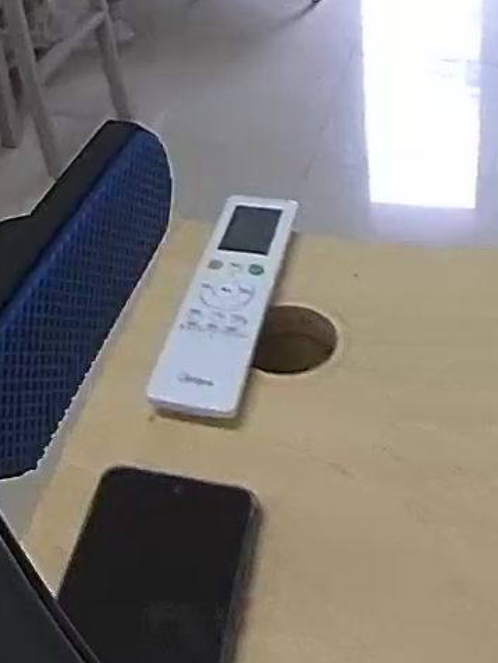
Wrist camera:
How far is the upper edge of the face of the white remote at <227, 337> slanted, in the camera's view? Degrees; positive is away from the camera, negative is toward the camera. 45
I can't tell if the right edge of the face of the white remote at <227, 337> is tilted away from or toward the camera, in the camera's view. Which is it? Toward
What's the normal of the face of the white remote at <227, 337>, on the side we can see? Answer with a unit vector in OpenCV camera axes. [-0.09, -0.70, -0.71]
